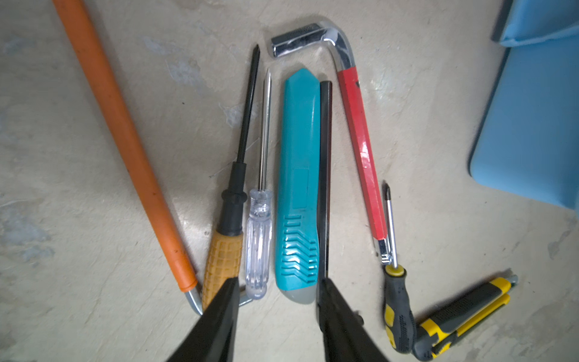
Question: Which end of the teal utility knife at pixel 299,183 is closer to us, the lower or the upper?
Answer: upper

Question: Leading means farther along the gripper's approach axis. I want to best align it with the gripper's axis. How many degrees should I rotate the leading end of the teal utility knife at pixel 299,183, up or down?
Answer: turn it 74° down

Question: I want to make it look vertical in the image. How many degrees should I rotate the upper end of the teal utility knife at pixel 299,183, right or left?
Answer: turn it 3° left

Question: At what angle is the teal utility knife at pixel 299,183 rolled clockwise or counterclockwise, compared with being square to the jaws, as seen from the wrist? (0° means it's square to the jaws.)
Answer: 2° clockwise

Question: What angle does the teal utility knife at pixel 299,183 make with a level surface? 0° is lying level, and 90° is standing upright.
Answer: 3°

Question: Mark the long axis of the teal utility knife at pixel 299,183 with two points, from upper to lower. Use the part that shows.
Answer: 303,68 and 293,302

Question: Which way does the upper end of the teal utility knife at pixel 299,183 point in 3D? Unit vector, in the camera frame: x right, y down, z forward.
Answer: [0.04, -0.98, -0.21]

